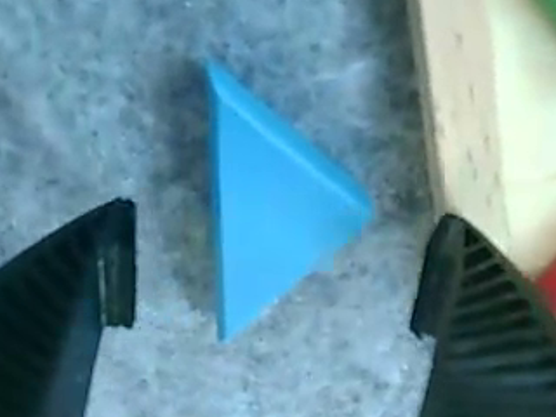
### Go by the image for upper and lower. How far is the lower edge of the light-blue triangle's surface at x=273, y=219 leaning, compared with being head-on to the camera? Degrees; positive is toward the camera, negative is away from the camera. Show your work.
Normal (right, down, forward): (0.15, 0.54, -0.83)
Result: -34

